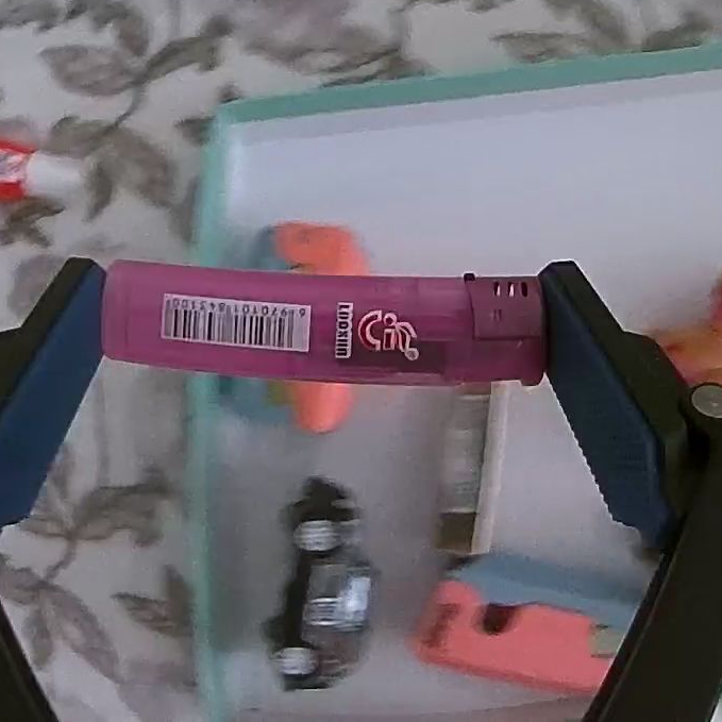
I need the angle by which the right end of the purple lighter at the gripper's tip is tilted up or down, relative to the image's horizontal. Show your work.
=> Ends: right column 548, row 334; left column 93, row 307
Result: 3° down
